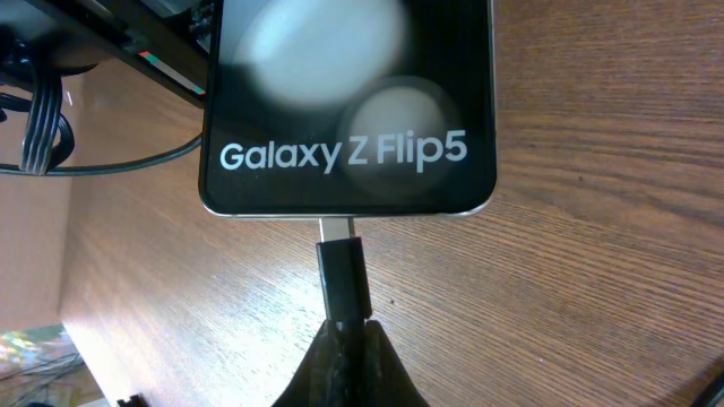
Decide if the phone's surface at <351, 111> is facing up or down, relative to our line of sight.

Up

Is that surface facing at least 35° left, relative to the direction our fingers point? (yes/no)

No

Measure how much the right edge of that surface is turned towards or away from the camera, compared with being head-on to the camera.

Towards by 15°

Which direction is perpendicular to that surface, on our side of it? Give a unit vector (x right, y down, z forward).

[-0.22, -0.14, -0.97]

